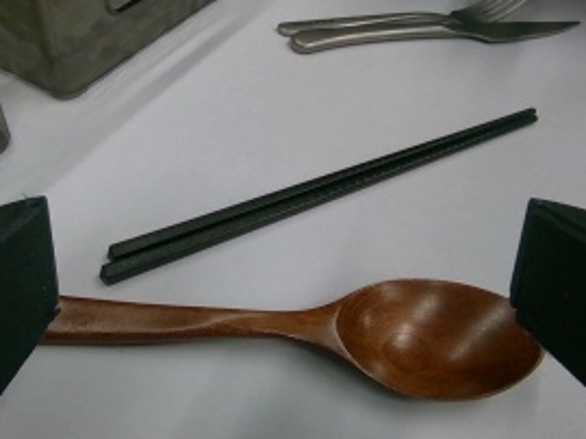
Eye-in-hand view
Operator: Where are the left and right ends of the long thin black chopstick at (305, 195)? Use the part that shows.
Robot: (98, 268) and (535, 114)
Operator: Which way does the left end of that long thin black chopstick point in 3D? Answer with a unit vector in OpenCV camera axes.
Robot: x=-0.84, y=0.31, z=-0.45
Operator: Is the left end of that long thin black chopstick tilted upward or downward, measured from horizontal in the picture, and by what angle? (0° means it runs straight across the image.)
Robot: 19 degrees downward.
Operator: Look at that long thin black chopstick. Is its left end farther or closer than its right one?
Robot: Closer.
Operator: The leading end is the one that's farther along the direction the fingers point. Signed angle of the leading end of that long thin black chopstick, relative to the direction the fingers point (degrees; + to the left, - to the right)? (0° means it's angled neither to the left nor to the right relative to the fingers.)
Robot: -63
